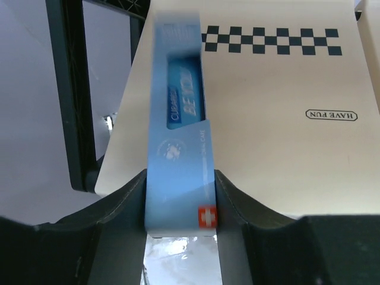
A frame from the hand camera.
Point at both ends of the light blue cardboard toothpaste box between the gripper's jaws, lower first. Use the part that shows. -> (180, 236) and (176, 13)
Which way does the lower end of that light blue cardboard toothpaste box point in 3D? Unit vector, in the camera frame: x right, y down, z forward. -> x=0.04, y=0.85, z=-0.53
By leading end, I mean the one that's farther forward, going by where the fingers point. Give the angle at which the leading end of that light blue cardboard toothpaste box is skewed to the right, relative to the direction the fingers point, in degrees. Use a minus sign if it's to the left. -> -2
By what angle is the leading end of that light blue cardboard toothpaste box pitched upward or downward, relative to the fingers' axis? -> 9 deg upward
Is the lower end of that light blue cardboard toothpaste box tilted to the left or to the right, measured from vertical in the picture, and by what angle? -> 1 deg to the right
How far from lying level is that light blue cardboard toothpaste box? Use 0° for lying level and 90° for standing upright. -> 6 deg
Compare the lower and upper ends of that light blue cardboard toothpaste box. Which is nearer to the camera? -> The lower end
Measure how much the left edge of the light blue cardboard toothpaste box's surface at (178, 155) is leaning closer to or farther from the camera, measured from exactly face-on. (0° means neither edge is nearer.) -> 7 deg farther from the camera
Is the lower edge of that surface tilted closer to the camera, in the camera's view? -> Yes
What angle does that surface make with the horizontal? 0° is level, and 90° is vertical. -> 4 deg
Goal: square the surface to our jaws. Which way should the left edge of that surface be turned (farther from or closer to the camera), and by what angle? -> Turn it 3 deg closer to the camera
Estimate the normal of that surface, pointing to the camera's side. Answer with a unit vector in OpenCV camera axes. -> x=-0.07, y=-0.50, z=-0.86
